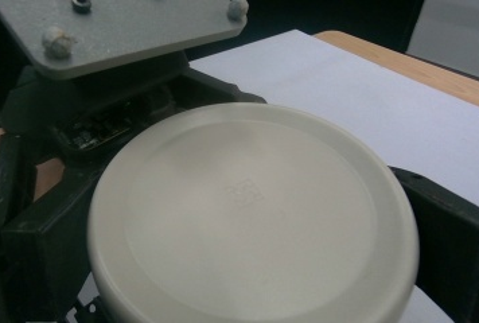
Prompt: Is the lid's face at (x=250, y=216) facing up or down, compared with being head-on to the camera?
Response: up

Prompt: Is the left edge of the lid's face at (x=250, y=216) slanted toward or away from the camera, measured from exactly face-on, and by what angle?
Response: toward the camera by 7 deg

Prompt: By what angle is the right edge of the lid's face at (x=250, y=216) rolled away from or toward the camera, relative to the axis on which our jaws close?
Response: 0 deg

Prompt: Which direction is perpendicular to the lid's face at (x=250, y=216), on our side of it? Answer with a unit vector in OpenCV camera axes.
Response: x=0.07, y=-0.67, z=-0.74

